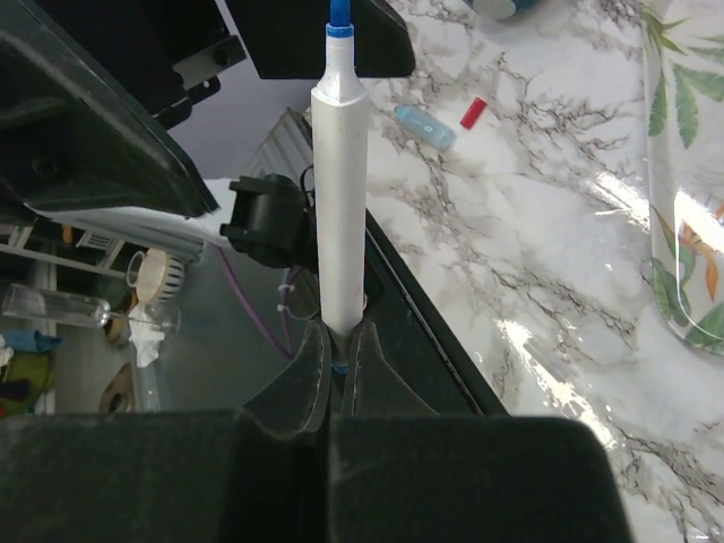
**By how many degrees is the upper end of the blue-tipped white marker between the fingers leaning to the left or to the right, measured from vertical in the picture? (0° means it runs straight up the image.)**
to the right by 1°

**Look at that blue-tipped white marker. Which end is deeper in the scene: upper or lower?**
the lower end

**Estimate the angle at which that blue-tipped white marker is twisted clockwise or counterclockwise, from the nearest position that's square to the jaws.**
clockwise by 3°

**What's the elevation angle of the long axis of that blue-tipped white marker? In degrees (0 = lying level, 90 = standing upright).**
37°

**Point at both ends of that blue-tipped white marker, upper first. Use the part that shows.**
<343, 0> and <338, 353>

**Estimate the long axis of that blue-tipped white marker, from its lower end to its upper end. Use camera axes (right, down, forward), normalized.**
x=0.04, y=-0.77, z=-0.63

